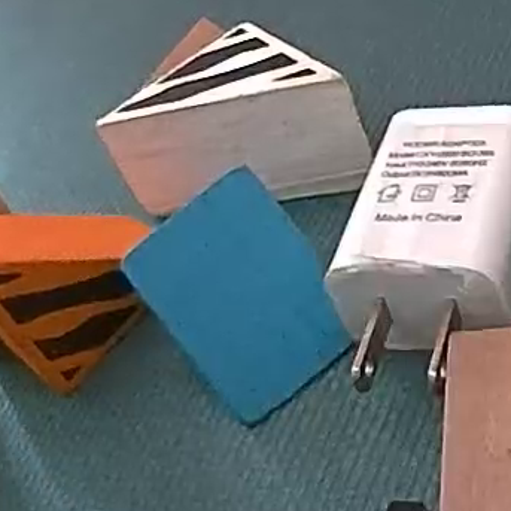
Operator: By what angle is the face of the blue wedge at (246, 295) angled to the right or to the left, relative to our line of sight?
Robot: right by 2 degrees
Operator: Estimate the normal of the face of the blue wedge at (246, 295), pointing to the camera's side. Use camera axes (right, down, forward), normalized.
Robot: x=0.04, y=-0.15, z=-0.99
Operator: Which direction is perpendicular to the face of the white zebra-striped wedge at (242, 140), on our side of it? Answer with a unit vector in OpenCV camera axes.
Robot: x=-0.22, y=0.70, z=-0.68
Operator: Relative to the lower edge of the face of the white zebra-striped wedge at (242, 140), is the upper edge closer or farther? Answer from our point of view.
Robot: closer
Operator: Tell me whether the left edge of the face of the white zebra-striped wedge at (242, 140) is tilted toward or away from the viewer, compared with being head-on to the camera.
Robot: away
